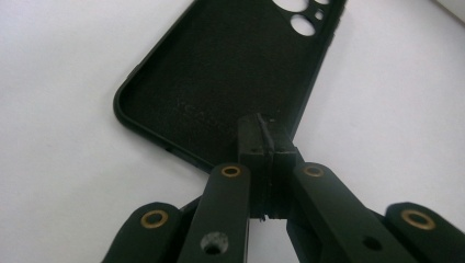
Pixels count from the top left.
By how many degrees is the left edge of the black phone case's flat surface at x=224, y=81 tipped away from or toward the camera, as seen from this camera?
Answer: 15° toward the camera.
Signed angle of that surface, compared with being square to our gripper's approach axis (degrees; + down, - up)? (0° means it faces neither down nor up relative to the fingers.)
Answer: -39
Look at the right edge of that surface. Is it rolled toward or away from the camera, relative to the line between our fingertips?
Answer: Away from the camera.
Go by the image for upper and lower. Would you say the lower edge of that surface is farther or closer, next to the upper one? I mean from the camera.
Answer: Closer.
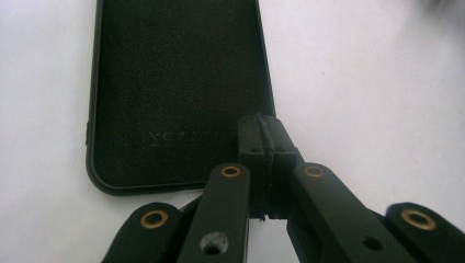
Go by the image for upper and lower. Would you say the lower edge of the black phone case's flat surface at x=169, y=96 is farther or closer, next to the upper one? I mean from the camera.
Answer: Closer.
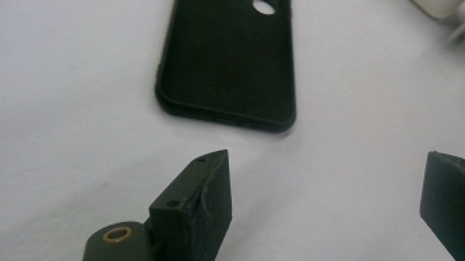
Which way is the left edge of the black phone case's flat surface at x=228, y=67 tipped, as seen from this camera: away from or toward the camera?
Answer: Toward the camera.
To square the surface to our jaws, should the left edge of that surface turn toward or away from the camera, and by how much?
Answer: Turn it 20° away from the camera.
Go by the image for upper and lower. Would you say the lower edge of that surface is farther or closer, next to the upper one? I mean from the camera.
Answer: Closer.
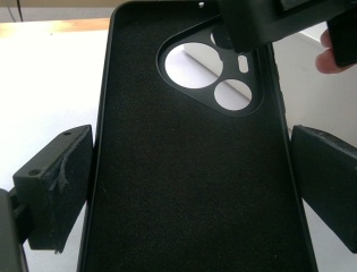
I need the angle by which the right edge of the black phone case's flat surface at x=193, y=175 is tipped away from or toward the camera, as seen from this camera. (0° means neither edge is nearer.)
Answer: 5° away from the camera.
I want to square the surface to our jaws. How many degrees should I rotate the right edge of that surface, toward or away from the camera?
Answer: Turn it 1° away from the camera.
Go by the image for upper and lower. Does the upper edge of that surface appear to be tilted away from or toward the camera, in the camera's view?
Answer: Away from the camera.
